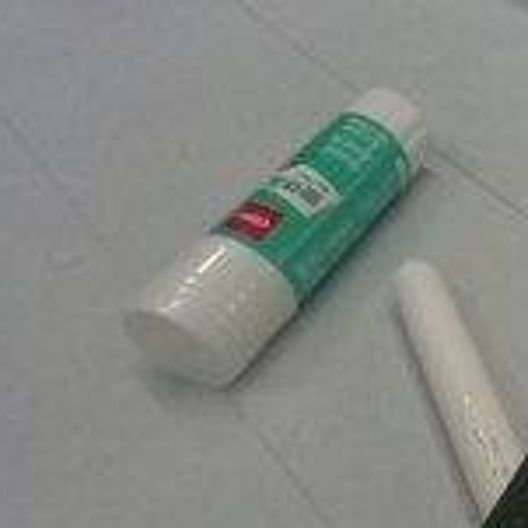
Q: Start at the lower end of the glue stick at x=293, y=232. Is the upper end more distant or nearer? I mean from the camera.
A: More distant
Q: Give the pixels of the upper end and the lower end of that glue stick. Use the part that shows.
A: x=414, y=107 and x=163, y=367
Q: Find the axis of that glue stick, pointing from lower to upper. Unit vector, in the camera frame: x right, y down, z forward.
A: (0.57, -0.66, 0.49)
